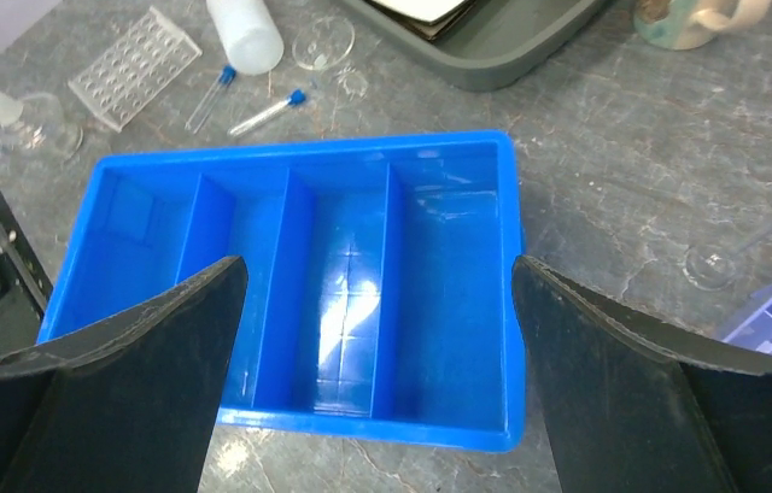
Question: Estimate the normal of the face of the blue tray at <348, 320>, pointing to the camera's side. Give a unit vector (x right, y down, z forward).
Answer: x=-0.22, y=-0.29, z=-0.93

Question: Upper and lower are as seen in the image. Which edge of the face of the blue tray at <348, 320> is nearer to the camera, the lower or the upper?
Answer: lower

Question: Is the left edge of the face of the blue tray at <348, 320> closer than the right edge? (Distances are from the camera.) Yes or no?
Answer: no

